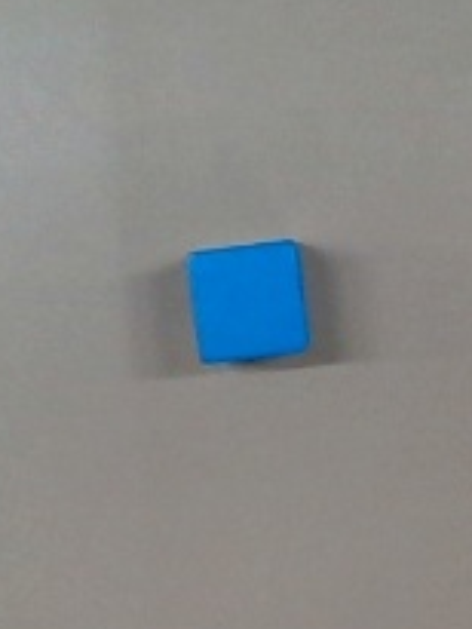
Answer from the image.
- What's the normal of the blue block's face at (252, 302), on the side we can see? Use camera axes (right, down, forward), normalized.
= x=-0.07, y=0.06, z=-1.00
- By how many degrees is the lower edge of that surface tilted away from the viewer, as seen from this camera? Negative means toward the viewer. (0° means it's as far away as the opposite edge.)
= 3
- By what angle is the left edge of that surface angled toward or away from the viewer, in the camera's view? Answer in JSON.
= {"direction": "away", "degrees": 3}
